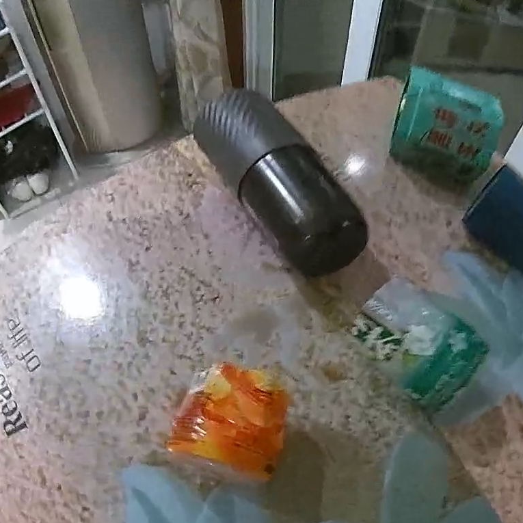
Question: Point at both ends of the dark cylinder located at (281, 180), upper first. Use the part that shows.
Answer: (215, 98) and (340, 268)

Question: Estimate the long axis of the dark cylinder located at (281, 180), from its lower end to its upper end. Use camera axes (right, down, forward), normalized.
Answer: [-0.45, -0.79, 0.42]

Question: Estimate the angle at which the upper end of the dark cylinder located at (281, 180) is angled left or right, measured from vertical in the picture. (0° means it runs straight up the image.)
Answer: left by 36 degrees

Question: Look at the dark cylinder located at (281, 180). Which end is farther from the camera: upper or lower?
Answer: upper

